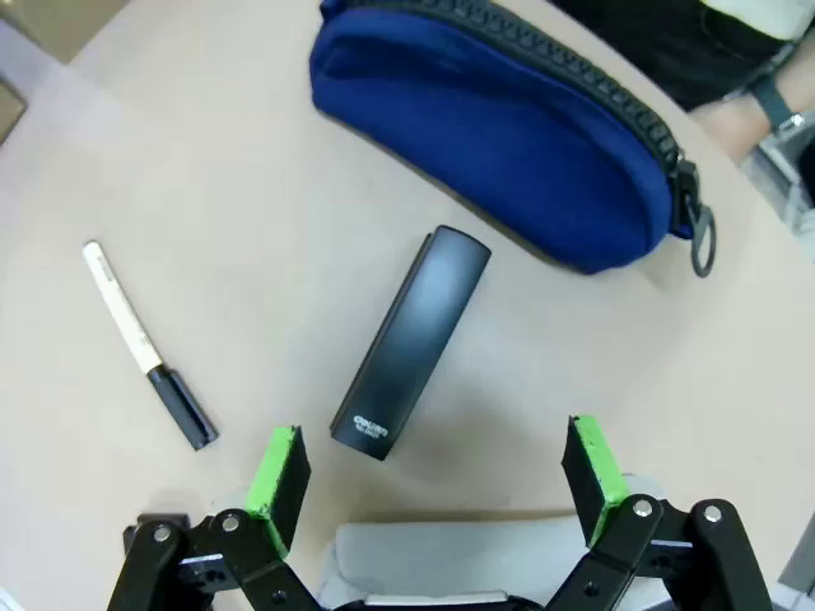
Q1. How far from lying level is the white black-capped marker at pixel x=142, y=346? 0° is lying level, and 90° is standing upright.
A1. 4 degrees.

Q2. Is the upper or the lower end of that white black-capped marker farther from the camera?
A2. The upper end.

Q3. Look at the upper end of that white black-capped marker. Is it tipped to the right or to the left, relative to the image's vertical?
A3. To the left.

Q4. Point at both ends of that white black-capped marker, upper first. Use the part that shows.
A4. x=84, y=245 and x=209, y=443

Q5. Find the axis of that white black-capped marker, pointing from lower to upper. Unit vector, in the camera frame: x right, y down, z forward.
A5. (-0.64, -0.77, 0.08)

